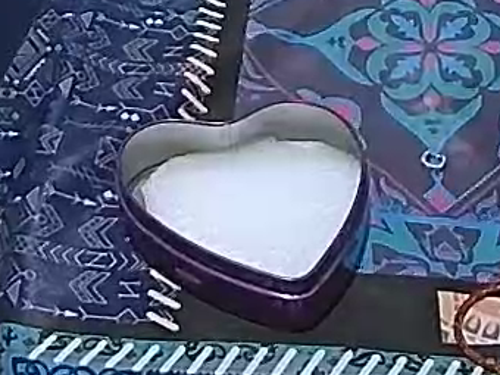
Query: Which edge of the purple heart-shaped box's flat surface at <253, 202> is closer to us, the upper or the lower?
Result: Lower
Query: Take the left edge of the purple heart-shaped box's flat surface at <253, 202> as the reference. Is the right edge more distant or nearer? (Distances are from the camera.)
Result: Nearer
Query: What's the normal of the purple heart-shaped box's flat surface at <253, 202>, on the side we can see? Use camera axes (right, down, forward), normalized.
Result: (-0.15, -0.68, -0.72)
